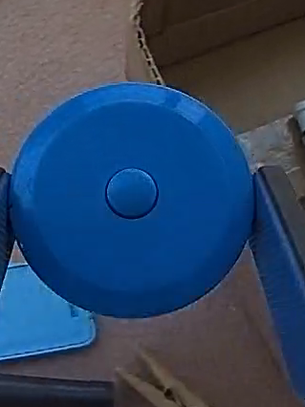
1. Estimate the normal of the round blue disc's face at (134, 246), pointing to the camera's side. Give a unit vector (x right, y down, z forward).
x=0.01, y=-0.04, z=-1.00
